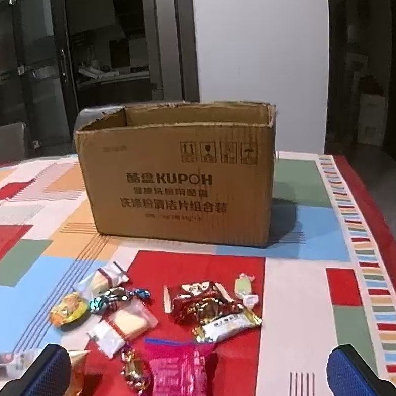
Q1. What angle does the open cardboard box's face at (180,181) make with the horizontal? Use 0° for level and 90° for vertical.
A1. 89°

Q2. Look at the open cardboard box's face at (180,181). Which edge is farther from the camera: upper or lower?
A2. The lower edge

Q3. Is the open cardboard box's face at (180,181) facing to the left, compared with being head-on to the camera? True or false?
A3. True

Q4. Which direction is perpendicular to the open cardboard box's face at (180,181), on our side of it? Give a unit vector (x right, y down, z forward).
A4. x=-0.24, y=0.47, z=-0.85

